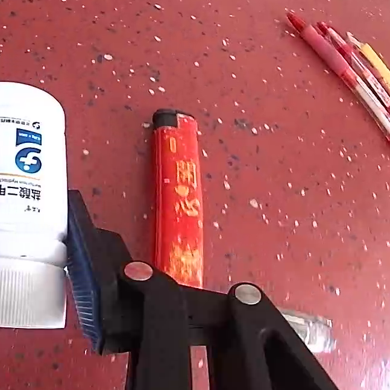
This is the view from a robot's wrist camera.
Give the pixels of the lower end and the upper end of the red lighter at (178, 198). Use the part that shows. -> (179, 289) and (171, 107)
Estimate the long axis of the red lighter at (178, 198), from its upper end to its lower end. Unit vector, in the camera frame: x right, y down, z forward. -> (0.09, 0.86, -0.51)
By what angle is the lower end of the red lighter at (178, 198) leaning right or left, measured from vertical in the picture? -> 2 deg right
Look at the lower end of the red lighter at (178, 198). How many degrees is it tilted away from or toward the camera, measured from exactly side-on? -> 32 deg toward
